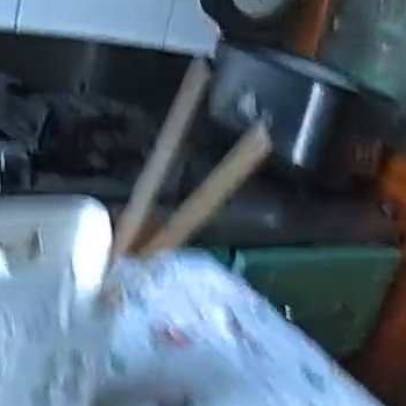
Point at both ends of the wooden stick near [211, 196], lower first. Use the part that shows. [147, 262] and [275, 129]
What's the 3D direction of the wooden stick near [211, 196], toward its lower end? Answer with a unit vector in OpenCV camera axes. [-0.62, 0.64, 0.45]
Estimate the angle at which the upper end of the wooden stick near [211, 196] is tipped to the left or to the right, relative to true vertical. 25 deg right.
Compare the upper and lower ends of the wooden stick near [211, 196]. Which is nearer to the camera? Upper.
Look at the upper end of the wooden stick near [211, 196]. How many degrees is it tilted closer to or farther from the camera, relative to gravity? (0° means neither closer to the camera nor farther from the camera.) 11 deg closer.
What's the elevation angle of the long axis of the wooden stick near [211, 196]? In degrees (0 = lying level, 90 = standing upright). 63 deg.
